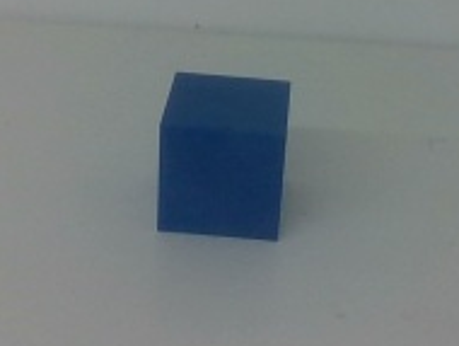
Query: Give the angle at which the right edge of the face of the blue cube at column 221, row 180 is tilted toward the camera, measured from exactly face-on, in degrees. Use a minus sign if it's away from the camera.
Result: 8
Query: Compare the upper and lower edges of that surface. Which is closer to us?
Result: The upper edge.
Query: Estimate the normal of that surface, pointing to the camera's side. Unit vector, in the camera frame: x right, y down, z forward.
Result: x=-0.10, y=0.57, z=-0.82
